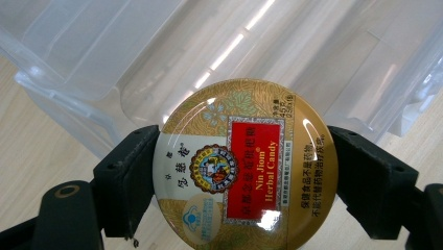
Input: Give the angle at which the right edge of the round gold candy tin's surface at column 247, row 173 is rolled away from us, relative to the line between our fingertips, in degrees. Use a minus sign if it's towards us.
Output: -2
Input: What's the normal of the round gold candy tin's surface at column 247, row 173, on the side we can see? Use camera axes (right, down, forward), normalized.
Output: [-0.04, -0.02, -1.00]
